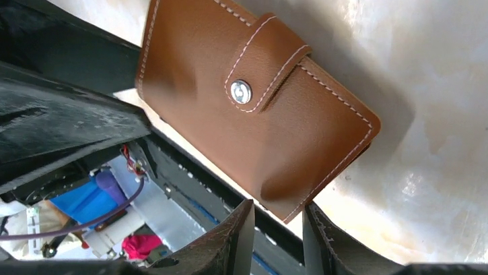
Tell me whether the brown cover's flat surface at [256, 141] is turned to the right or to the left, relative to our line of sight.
to the left
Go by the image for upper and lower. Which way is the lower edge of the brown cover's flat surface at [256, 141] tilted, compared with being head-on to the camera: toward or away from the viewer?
away from the viewer
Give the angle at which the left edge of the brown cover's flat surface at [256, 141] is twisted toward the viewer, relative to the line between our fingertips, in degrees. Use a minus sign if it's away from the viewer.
-27
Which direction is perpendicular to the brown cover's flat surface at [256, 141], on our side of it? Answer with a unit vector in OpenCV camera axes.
x=-0.56, y=0.42, z=-0.72
